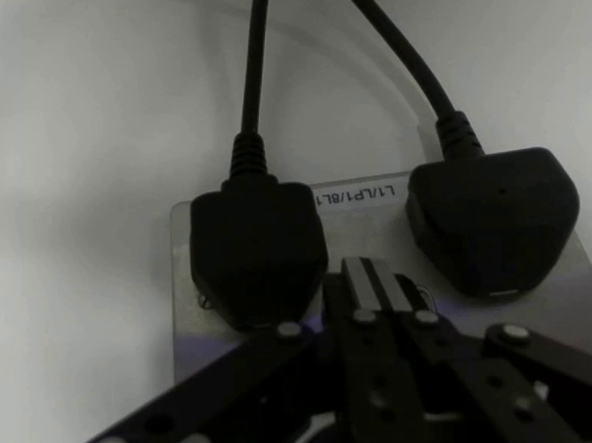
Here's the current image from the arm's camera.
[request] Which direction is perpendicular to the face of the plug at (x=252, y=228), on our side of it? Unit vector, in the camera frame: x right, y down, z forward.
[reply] x=-0.01, y=-0.54, z=-0.84
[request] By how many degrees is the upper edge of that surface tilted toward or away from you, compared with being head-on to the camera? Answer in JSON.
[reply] {"direction": "away", "degrees": 32}
